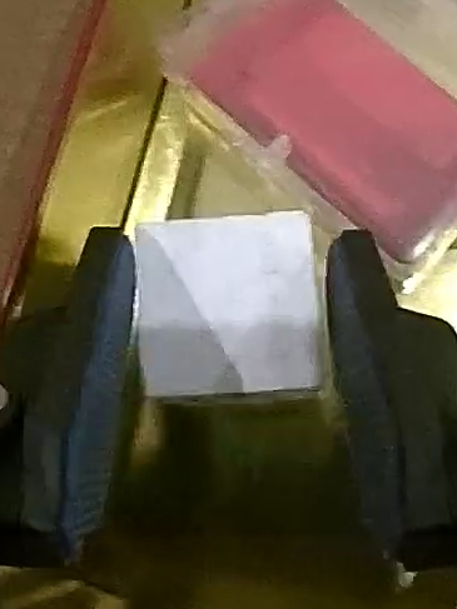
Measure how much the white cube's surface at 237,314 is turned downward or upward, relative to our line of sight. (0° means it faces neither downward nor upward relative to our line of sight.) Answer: 4 degrees upward.
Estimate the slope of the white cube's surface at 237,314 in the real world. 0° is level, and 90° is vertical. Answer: 8 degrees.
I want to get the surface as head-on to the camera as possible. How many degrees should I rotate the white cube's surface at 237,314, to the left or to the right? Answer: Turn it 3 degrees to the right.
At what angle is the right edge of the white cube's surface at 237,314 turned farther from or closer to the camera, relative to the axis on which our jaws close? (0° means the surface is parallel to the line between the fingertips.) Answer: 5 degrees closer to the camera.
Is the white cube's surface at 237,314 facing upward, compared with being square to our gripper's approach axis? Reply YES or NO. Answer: YES
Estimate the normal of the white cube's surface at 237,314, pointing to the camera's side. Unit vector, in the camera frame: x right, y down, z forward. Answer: x=-0.07, y=-0.08, z=-0.99
